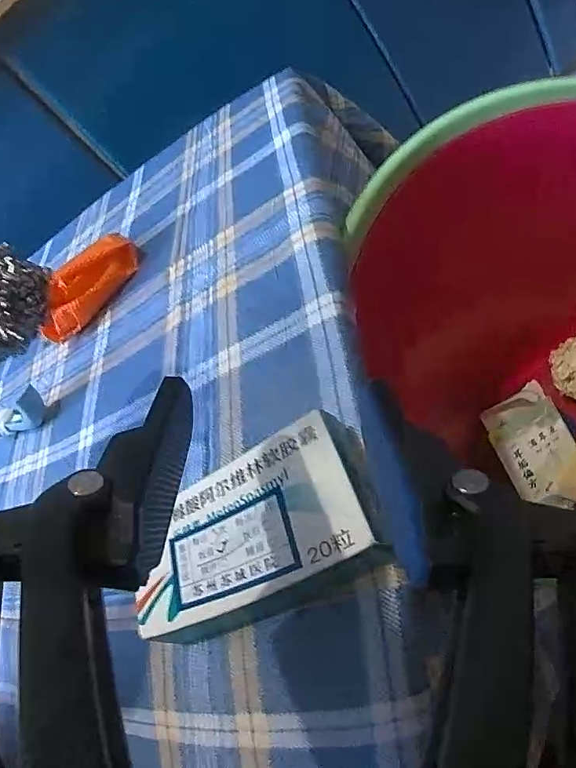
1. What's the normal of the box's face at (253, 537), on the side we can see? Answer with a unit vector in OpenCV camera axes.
x=-0.53, y=-0.47, z=-0.71
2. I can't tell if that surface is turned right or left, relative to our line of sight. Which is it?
Left.
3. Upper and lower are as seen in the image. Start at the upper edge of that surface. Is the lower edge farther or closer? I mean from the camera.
Closer.
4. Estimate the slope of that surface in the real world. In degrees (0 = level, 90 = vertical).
3 deg.
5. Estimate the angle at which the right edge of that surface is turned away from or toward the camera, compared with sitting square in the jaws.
34 deg toward.
